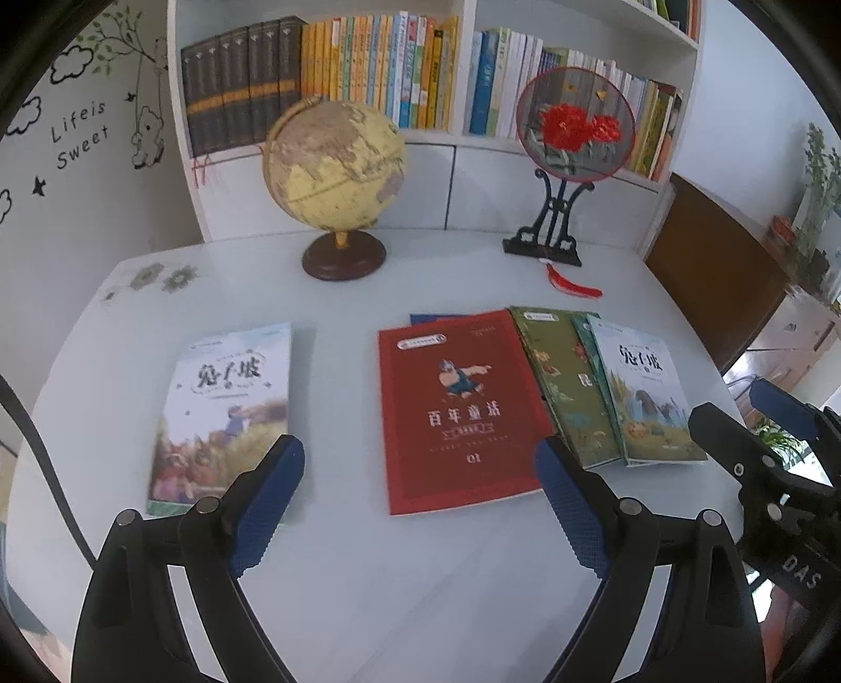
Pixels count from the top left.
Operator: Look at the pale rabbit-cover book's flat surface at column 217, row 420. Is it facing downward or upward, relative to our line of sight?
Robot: Up.
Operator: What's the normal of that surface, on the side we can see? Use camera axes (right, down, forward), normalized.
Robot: [0.07, -0.66, -0.75]
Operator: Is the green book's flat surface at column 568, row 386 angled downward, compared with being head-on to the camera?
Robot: No.
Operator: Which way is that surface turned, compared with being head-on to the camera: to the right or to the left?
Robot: Right.
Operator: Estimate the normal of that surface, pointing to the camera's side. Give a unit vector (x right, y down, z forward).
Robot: [0.18, -0.67, -0.72]
